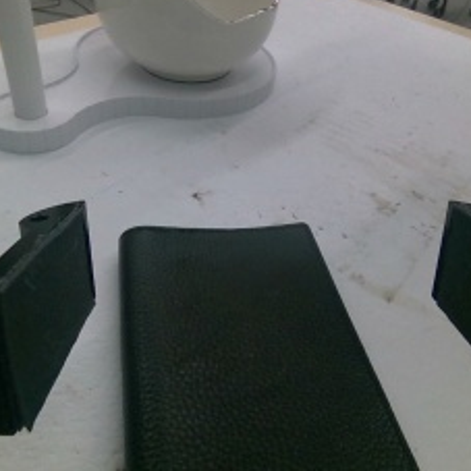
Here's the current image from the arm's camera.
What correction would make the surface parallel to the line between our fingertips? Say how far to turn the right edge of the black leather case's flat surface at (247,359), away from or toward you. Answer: turn it 7° toward me
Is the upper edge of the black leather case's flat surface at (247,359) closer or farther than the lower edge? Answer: farther
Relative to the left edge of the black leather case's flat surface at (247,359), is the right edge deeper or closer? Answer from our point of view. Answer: deeper
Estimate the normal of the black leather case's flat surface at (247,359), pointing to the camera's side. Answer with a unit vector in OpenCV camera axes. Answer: (0.14, -0.73, -0.67)
